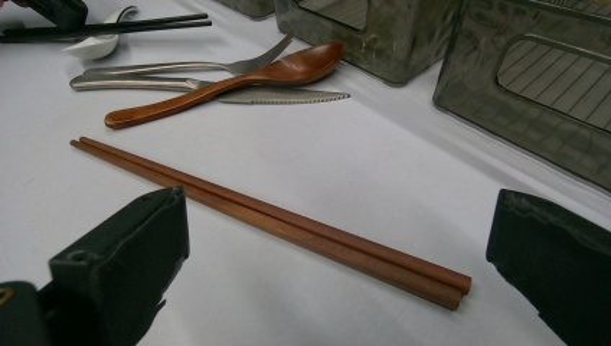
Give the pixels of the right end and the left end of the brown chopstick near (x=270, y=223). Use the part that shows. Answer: (x=459, y=303) and (x=72, y=139)
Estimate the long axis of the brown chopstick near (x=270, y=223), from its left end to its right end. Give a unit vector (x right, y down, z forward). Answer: (0.89, 0.30, -0.35)
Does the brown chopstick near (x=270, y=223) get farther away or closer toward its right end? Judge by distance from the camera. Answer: closer
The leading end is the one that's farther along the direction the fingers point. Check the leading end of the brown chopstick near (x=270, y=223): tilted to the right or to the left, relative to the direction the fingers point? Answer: left
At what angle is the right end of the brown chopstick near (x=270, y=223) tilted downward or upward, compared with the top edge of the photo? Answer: down by 23°
